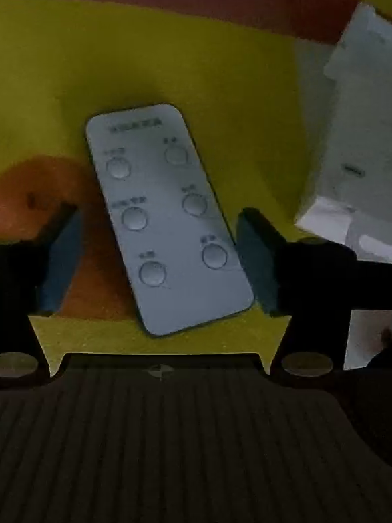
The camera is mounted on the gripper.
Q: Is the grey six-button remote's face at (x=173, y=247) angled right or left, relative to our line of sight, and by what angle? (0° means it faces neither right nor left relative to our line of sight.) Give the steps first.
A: Normal (right, down, forward): [0.11, -0.22, -0.97]
Result: 4 degrees right
